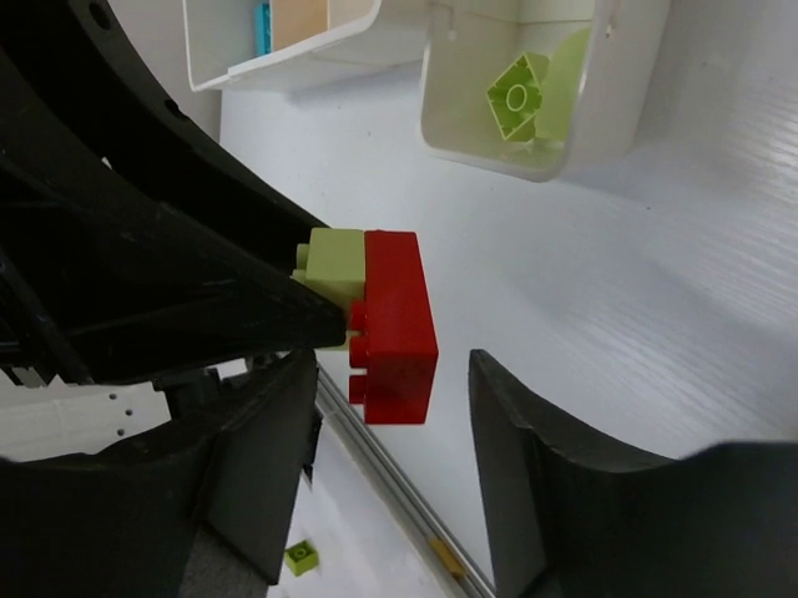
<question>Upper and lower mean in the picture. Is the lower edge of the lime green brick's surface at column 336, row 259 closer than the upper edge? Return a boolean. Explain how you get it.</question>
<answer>Normal (right, down, forward): x=0.05, y=-0.77, z=-0.64
Result: true</answer>
